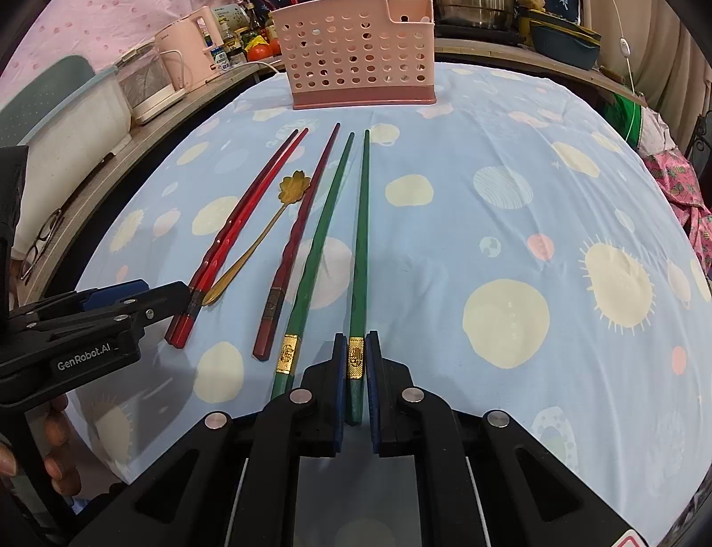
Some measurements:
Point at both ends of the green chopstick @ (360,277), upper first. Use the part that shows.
(367,130) and (352,425)
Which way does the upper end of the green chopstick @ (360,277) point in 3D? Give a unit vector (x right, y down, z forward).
x=0.05, y=-0.81, z=0.58
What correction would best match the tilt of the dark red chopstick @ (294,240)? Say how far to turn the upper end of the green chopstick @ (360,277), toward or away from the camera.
turn it toward the camera by 2 degrees
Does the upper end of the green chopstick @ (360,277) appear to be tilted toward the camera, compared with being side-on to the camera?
no
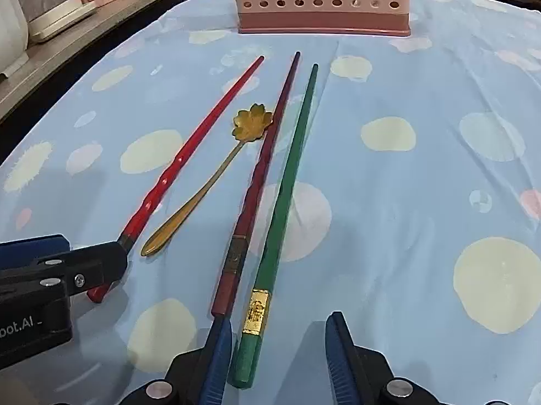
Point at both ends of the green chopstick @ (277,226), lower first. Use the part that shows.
(240,388) and (316,64)
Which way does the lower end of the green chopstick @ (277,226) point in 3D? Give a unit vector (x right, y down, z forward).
x=-0.20, y=0.74, z=-0.64
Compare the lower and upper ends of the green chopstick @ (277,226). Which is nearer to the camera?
the lower end
